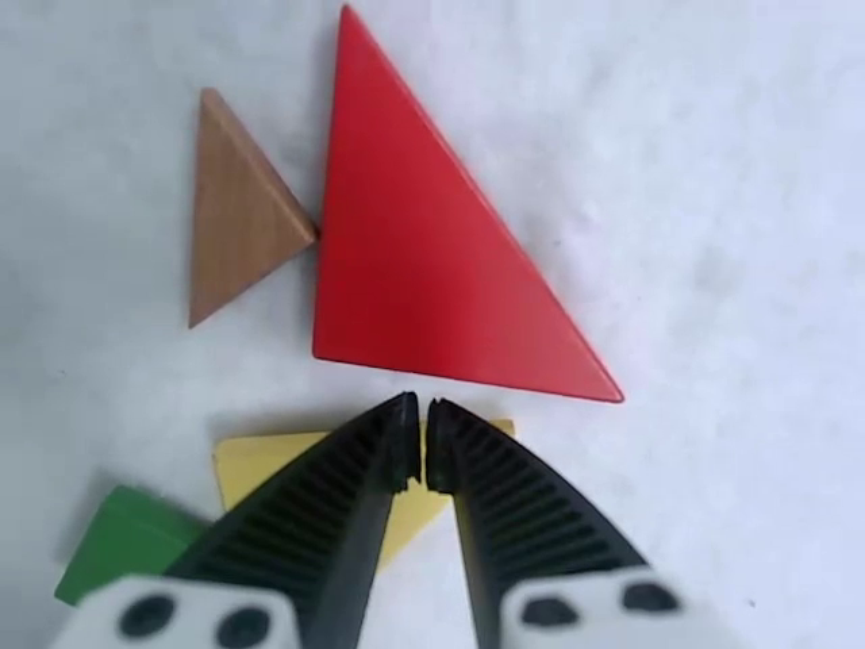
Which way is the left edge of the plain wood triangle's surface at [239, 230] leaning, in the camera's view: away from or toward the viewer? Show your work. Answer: Normal (right, down, forward): [-0.12, 0.33, -0.94]
Result: Away from the viewer.
